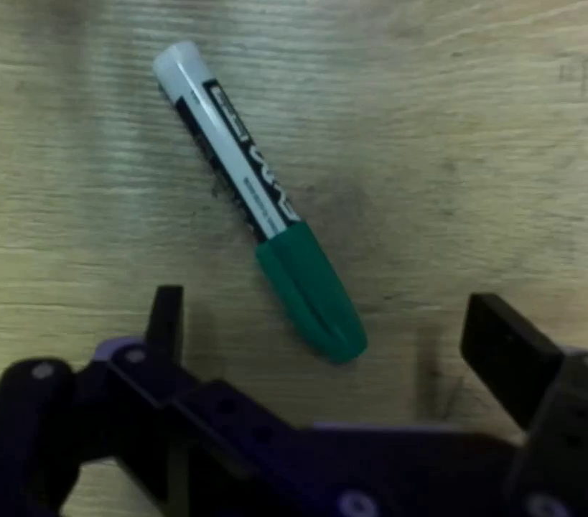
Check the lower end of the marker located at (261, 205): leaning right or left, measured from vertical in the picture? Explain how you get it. Ends: lower (350, 359); upper (169, 47)
Result: right
